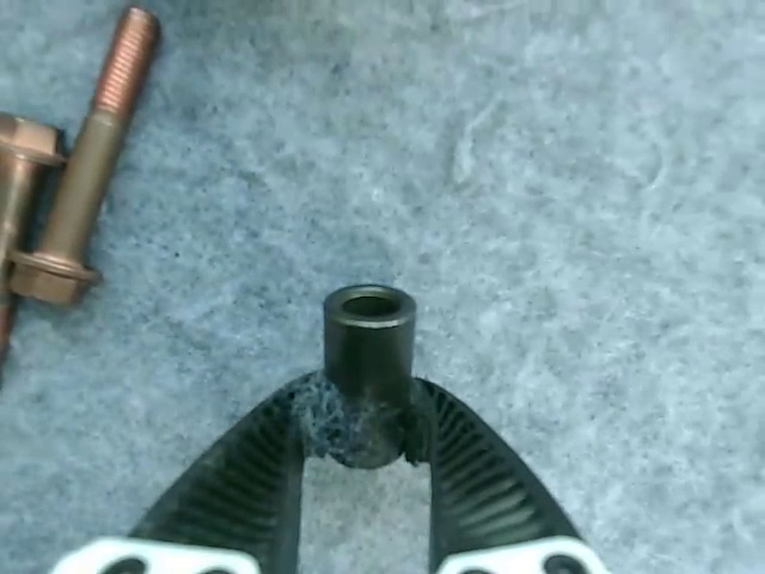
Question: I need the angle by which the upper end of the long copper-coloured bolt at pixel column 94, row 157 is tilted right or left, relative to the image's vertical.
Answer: Right by 19 degrees.

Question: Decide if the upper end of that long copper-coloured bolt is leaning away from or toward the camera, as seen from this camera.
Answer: Away from the camera.

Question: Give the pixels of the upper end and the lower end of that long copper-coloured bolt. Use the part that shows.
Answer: column 145, row 10 and column 45, row 301

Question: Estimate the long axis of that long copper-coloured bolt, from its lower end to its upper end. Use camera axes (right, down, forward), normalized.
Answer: (0.26, -0.96, 0.10)

